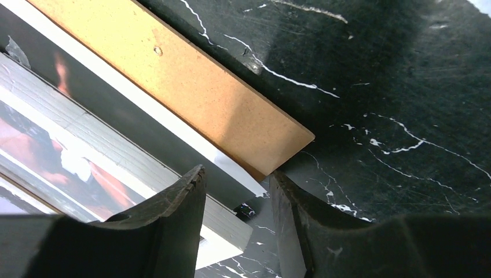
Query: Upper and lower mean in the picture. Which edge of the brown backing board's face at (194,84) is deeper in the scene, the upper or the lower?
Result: lower
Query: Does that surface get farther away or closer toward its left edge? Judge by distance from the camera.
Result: farther away
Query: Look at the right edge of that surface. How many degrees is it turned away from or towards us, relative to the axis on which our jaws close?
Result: towards by 20°
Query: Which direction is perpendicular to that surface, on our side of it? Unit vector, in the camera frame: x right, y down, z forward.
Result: [-0.33, 0.61, -0.72]
